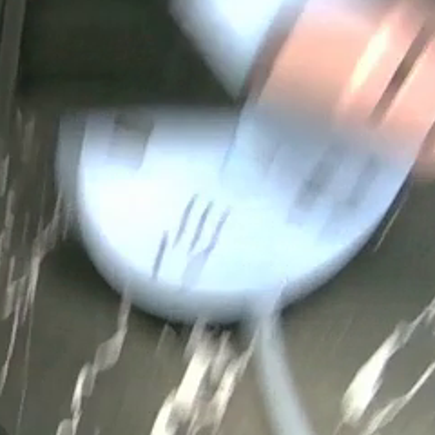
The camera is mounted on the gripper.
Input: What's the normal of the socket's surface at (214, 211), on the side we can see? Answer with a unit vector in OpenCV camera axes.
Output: (0.31, 0.15, -0.94)
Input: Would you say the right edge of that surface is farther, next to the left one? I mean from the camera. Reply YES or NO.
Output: YES
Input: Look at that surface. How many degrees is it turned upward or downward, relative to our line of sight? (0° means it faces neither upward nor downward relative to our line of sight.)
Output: 9° down.
